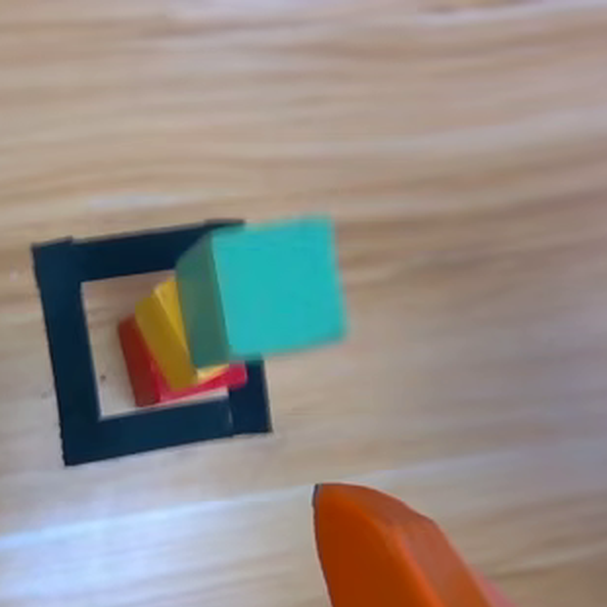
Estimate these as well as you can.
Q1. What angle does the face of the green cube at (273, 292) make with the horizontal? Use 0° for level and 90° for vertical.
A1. 4°

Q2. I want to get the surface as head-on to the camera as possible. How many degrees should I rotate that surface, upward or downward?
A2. turn it down by 8°

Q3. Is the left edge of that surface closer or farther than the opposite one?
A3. closer

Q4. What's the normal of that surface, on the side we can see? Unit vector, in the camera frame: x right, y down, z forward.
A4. (0.39, -0.11, -0.91)

